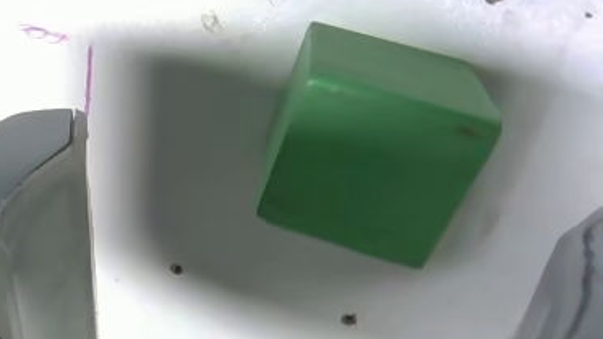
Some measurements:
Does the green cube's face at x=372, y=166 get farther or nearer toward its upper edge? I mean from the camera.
Nearer
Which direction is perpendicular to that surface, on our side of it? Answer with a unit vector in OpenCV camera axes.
x=-0.01, y=0.45, z=-0.89
